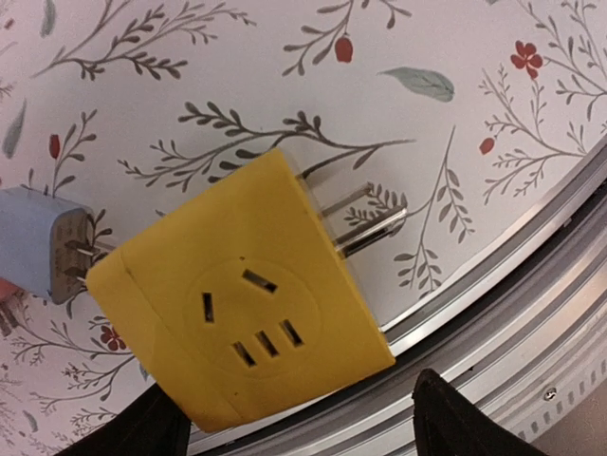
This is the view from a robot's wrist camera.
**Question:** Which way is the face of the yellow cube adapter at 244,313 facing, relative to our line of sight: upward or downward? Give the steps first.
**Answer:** Normal (right, down, forward): (0.02, 0.20, -0.98)
Result: downward

